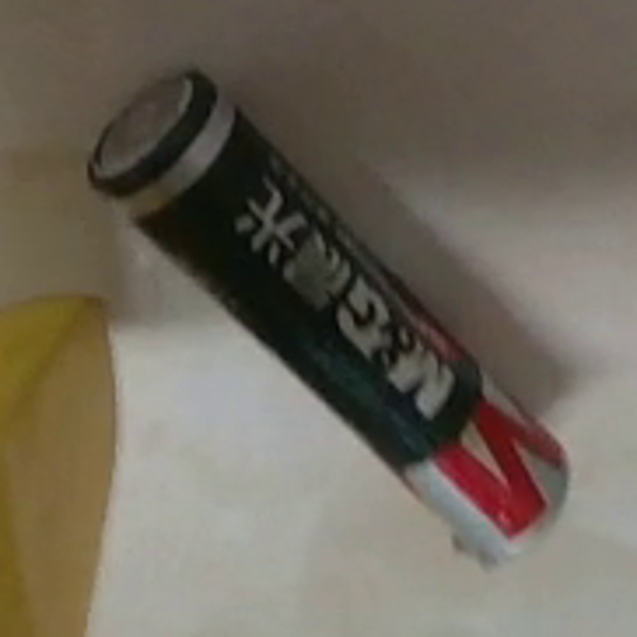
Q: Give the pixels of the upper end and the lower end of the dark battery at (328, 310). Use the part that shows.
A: (129, 105) and (543, 530)
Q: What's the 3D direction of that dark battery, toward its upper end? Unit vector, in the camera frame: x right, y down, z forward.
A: x=-0.61, y=-0.60, z=-0.52
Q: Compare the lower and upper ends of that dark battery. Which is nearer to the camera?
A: Upper
